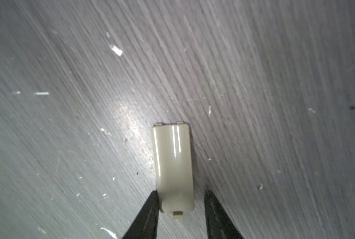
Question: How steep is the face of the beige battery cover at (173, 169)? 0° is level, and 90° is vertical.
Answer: 8°.

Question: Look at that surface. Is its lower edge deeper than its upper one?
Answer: Yes.

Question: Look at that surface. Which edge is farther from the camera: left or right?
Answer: The left edge.

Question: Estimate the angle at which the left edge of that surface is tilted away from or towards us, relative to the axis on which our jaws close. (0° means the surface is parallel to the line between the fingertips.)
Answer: Away from us by 5°.

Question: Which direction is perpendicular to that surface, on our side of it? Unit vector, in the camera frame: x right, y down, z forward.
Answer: [-0.11, 0.13, -0.99]

